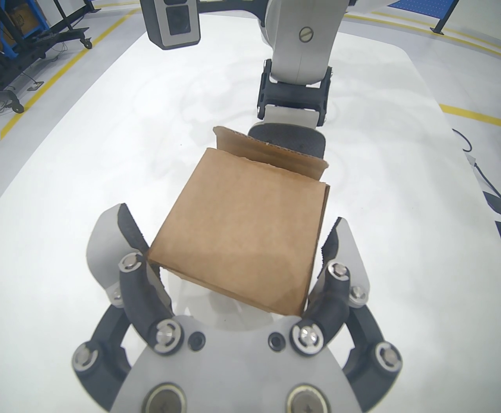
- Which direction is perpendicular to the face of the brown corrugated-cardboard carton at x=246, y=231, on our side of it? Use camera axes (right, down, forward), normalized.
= (0.09, -0.46, -0.88)
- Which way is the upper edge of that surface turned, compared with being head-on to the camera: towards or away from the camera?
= away
